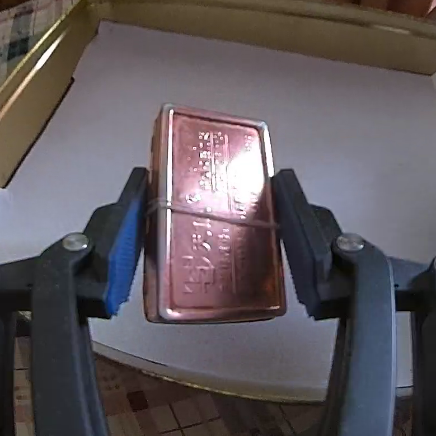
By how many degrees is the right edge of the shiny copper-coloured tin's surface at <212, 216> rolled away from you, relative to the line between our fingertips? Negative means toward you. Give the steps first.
Normal (right, down, forward): [0.37, -0.27, -0.89]
Line between the fingertips: [1.00, 0.00, 0.03]
Result: 20
